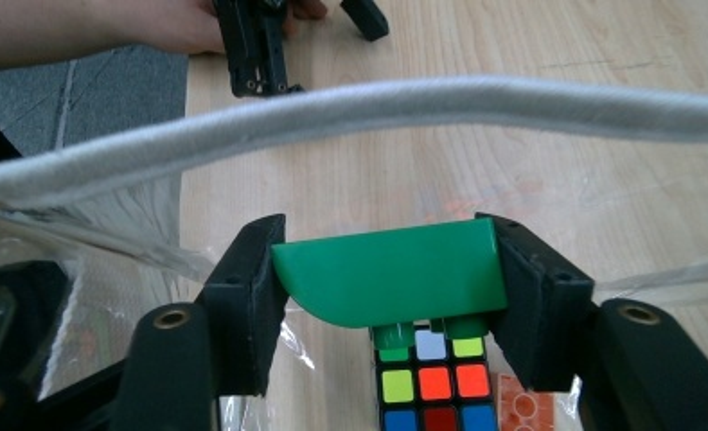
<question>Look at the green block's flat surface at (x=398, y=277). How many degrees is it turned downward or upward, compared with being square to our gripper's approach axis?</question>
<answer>up by 21°</answer>
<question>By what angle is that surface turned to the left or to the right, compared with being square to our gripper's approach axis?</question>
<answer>left by 1°</answer>
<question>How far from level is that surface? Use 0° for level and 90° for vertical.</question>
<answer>15°</answer>
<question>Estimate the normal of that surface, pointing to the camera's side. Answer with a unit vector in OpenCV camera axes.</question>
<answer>x=0.01, y=-0.07, z=-1.00</answer>
